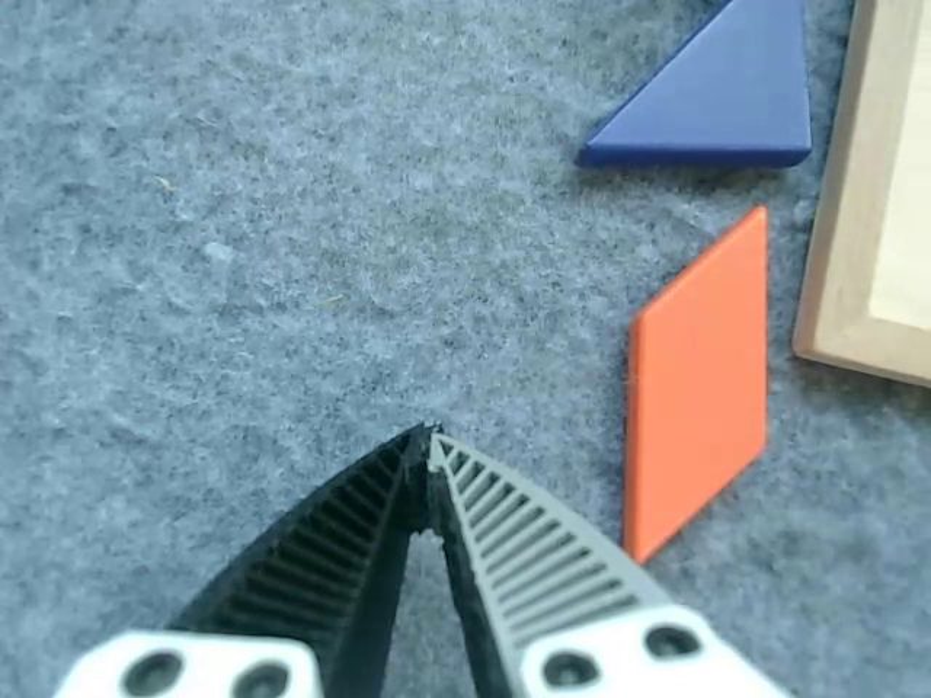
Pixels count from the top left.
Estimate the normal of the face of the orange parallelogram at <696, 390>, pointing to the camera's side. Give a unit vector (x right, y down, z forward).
(0.03, -0.07, -1.00)

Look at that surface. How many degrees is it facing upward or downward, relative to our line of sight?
1° up

